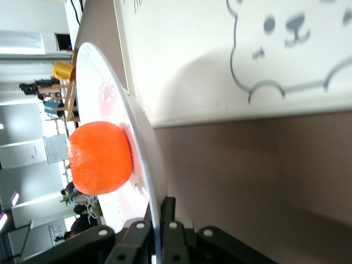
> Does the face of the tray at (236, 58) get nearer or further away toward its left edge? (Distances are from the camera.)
further away
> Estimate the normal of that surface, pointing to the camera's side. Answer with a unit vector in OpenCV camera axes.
(-0.86, 0.17, -0.47)
